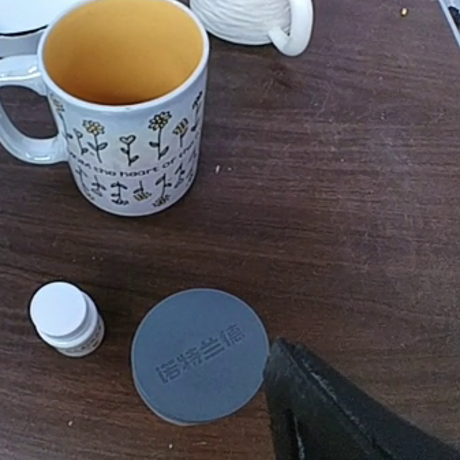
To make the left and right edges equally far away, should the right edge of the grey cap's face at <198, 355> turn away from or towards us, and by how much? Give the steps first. Normal (right, down, forward): (0.13, -0.43, -0.89)
Result: Turn it 5° towards us.
